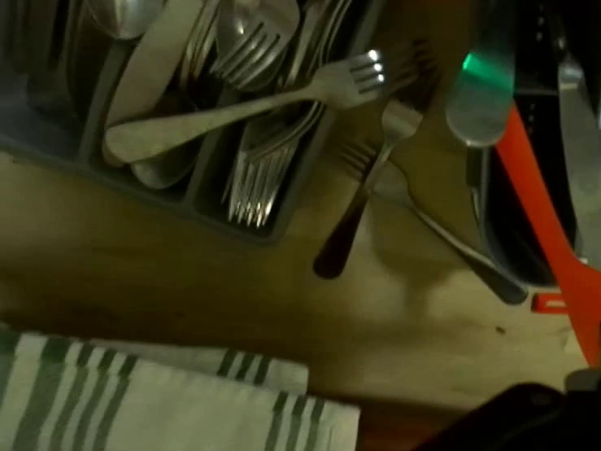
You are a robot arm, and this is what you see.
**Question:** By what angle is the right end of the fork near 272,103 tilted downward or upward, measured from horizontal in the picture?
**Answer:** upward by 16°

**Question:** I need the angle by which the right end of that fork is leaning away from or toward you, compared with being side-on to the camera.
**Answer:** toward me by 23°

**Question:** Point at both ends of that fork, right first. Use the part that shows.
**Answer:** 416,63 and 107,149

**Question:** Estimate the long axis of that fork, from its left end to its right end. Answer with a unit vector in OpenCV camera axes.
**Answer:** x=0.88, y=-0.26, z=-0.40

